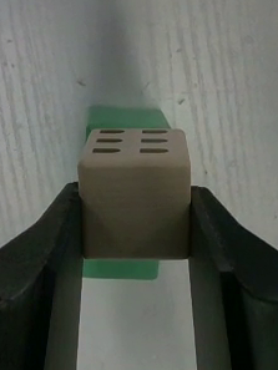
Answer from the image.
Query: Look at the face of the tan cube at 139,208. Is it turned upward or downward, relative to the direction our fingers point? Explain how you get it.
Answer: Normal (right, down, forward): [-0.01, 0.29, -0.96]
Fingers: [0.01, -0.84, 0.54]
Result: up
